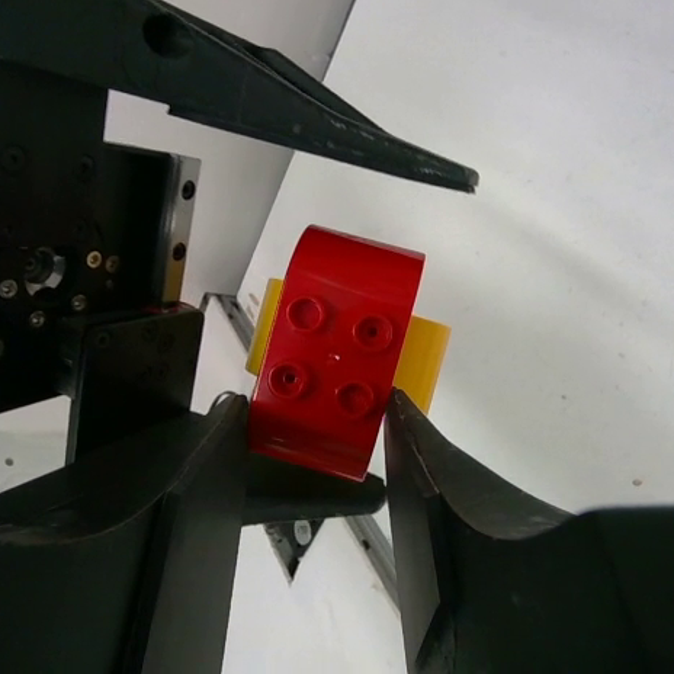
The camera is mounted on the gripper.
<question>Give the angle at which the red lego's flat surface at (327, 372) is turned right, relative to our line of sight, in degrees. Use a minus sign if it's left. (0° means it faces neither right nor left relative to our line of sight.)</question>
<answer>-4</answer>
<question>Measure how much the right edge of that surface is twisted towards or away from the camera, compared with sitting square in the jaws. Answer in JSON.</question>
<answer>{"direction": "towards", "degrees": 3}</answer>
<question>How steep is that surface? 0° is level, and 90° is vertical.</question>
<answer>50 degrees.</answer>
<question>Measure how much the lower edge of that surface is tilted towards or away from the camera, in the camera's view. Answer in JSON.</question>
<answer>{"direction": "away", "degrees": 7}</answer>
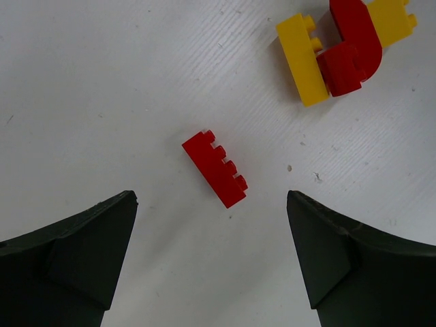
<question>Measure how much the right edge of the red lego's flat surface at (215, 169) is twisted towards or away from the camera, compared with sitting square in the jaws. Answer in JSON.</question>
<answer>{"direction": "away", "degrees": 2}</answer>
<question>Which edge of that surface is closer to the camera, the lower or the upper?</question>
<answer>Upper.</answer>
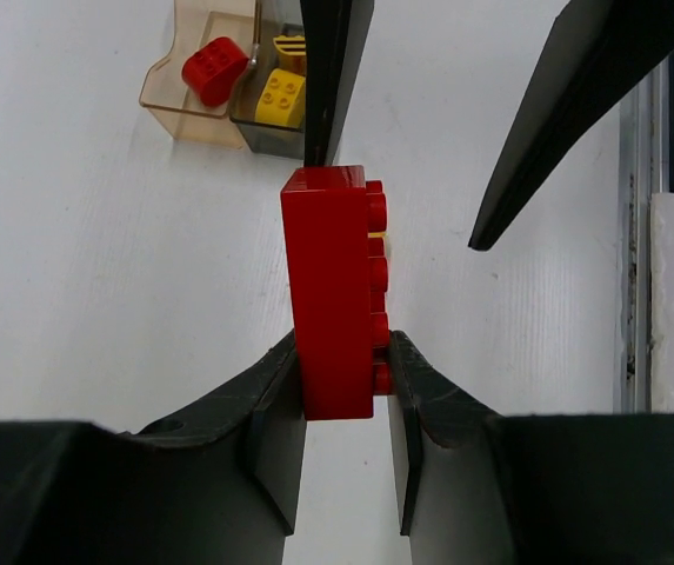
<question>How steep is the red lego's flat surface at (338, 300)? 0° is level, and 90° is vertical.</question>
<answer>34 degrees.</answer>
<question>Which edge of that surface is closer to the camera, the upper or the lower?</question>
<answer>Upper.</answer>
